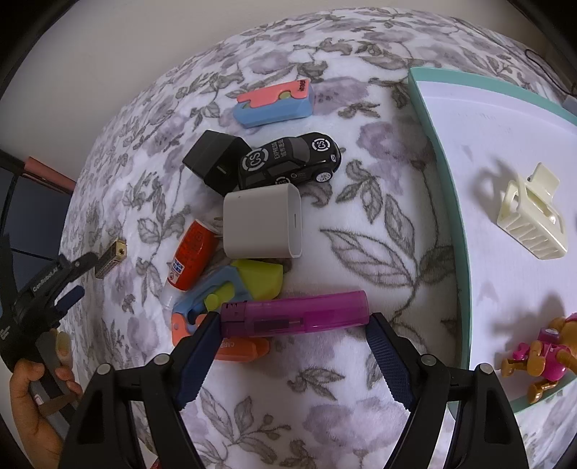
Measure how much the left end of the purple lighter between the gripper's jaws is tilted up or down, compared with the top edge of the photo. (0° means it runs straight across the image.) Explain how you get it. Ends: left (220, 321); right (369, 306)
Result: 6° down
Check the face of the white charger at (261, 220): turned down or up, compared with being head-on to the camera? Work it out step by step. Normal (right, down, forward): (-0.32, -0.10, -0.94)
Result: up
